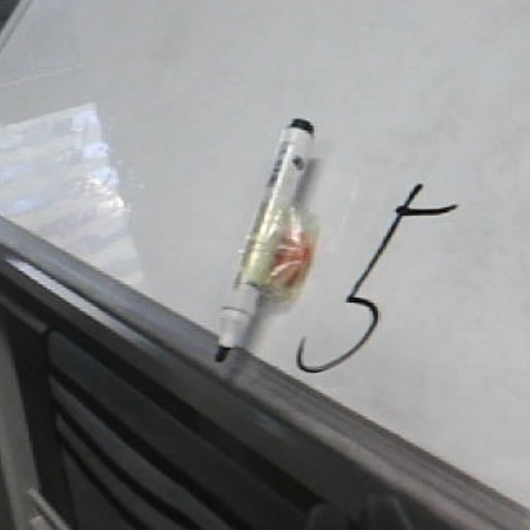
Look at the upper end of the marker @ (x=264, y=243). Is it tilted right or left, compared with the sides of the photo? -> Right.
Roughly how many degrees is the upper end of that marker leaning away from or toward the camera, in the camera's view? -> 17° away from the camera.
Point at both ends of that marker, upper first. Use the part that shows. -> (x=305, y=120) and (x=223, y=362)
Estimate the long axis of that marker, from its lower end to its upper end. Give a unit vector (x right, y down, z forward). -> x=0.31, y=-0.92, z=0.25
